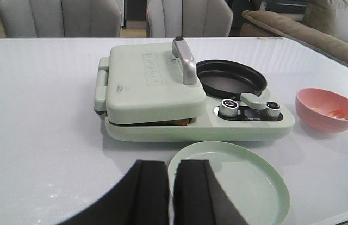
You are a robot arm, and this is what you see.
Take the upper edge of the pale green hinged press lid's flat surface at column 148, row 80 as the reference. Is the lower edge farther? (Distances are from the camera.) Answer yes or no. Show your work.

Normal (right, down, forward): [-0.01, -0.80, -0.60]
Result: No

